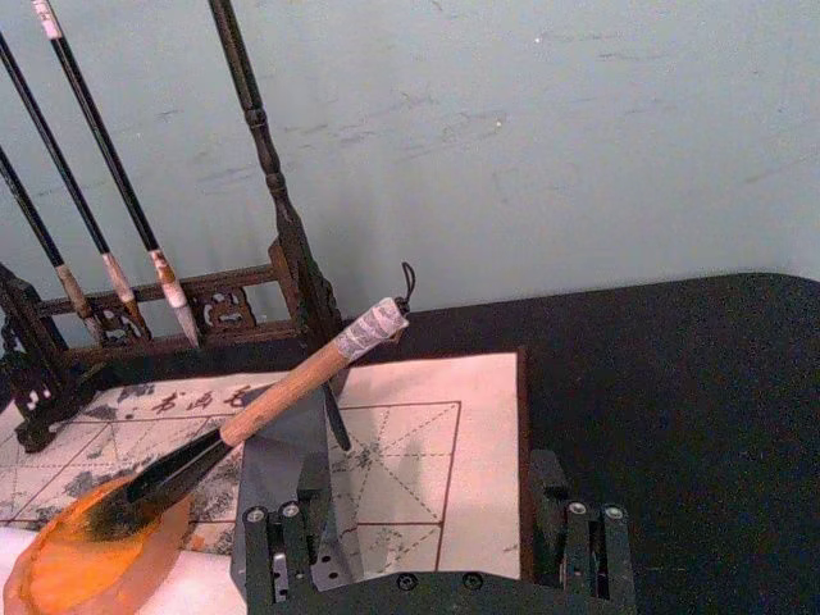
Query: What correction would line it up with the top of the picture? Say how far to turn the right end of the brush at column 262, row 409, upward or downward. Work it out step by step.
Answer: Ends: right column 405, row 302; left column 83, row 544
Result: Turn it downward by 37°
